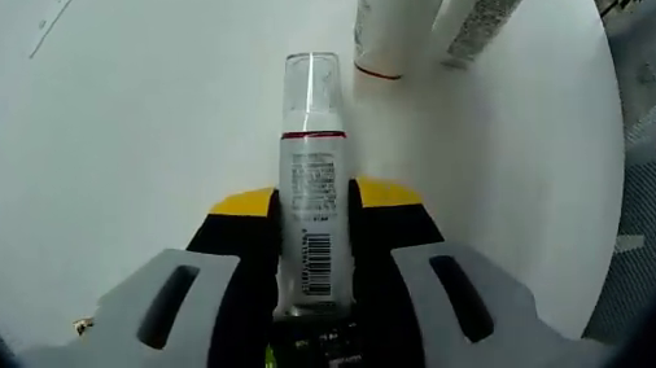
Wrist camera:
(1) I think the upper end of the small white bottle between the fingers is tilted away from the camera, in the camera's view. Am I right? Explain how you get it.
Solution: Ends: upper [307, 53]; lower [322, 315]
Axis, lower to upper (right, down, forward): (-0.07, -0.99, 0.13)
Result: yes
